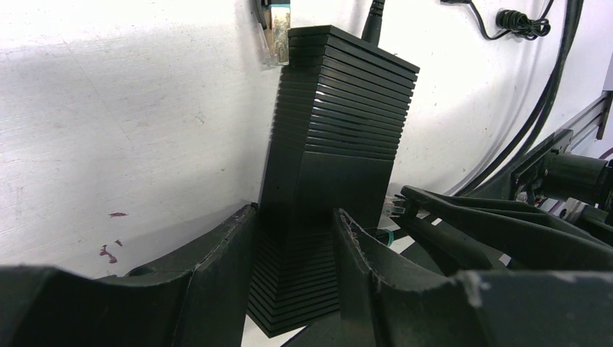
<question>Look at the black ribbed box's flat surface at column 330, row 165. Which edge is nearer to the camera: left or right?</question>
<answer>left</answer>
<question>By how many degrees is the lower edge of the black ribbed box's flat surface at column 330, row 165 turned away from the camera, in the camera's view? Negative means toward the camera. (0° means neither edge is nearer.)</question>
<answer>17</answer>
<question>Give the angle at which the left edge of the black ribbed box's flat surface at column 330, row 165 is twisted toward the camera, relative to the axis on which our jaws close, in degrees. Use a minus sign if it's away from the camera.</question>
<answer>35</answer>
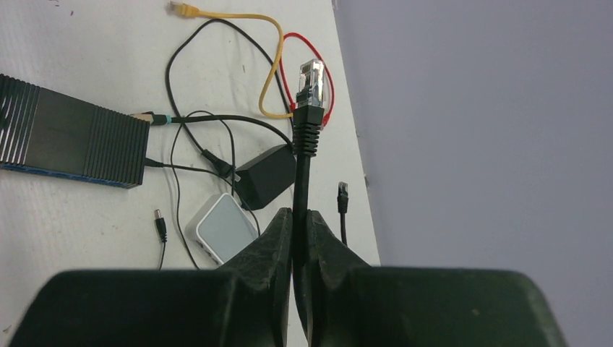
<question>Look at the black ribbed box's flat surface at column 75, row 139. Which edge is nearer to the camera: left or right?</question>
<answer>left</answer>
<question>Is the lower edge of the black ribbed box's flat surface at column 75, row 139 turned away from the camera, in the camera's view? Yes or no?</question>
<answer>no</answer>
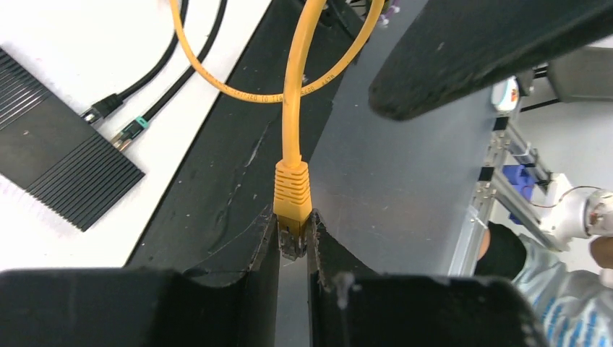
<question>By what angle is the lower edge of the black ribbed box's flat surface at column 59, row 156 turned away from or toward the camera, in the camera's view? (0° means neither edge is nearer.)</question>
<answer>0 degrees</answer>
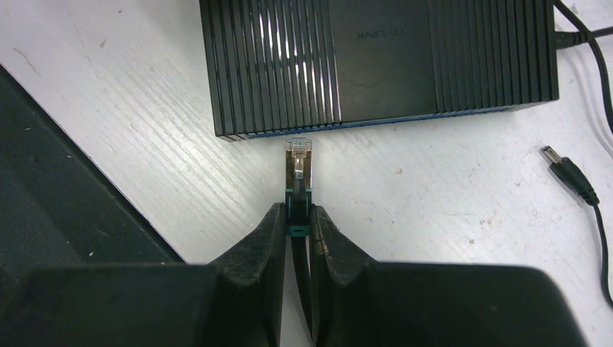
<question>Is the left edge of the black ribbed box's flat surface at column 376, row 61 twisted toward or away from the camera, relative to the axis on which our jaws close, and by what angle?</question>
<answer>3 degrees toward</answer>
